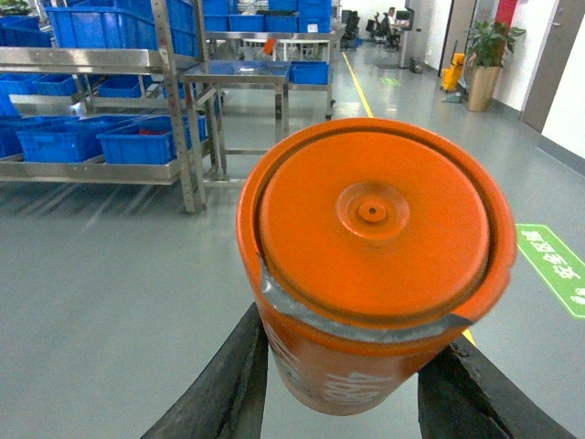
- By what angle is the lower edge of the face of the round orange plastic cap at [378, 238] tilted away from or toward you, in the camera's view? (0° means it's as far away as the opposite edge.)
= 14 deg toward
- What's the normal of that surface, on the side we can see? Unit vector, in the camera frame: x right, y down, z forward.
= x=-0.04, y=-0.28, z=-0.96
